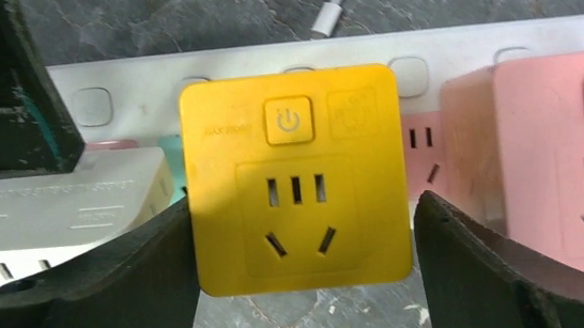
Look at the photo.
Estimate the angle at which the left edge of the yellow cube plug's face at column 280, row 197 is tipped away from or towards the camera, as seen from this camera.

6° away

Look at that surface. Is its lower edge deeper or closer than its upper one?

deeper

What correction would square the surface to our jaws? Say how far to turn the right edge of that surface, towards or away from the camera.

turn it 2° away from the camera

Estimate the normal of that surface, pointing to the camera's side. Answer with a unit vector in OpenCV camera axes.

[-0.08, 0.08, -0.99]

